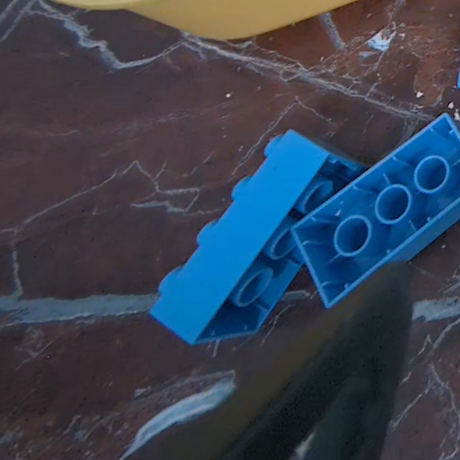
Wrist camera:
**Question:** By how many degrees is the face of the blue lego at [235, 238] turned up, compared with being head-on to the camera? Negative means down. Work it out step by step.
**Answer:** Normal (right, down, forward): (-0.57, -0.13, -0.81)
Result: 8

